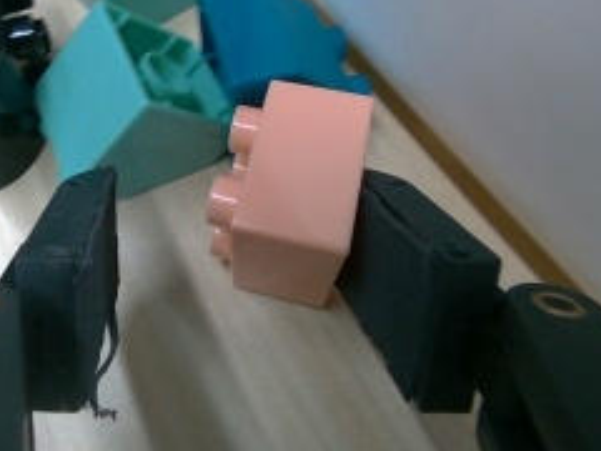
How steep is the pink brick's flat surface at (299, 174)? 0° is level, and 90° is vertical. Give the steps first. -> Normal (right, down, forward): [0.13, -0.27, -0.95]
Up: [0.11, -0.41, -0.91]
Result: 8 degrees
